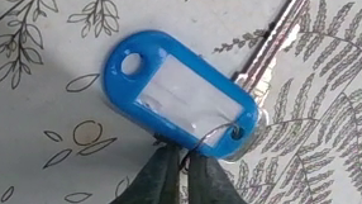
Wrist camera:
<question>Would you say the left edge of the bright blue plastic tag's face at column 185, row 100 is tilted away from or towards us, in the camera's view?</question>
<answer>towards us</answer>
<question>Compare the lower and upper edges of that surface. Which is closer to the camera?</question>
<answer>the upper edge</answer>
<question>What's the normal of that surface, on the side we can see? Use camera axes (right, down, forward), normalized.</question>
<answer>(0.40, 0.43, -0.81)</answer>
